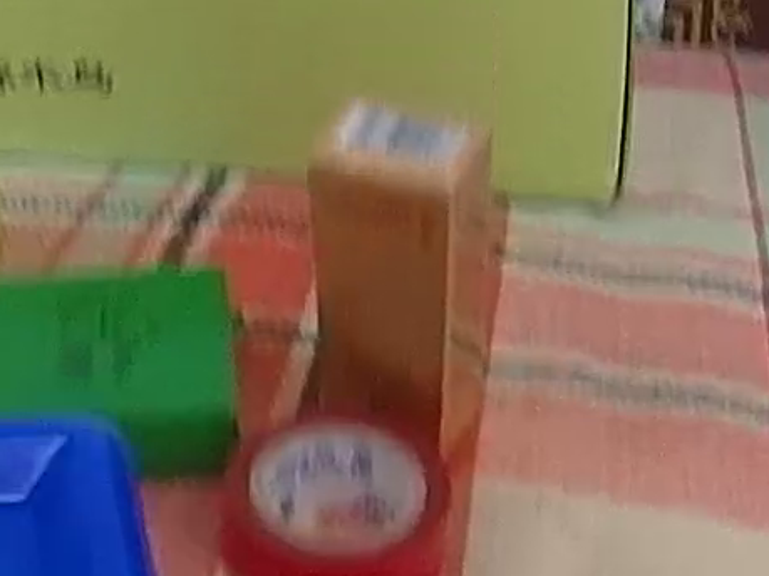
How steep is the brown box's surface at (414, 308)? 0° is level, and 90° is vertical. 84 degrees
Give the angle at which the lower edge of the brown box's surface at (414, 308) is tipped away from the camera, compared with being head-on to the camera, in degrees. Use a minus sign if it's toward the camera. 40
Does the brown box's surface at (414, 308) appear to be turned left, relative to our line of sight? yes
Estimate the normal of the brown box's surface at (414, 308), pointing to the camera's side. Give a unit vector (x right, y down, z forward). x=-0.37, y=0.59, z=-0.72
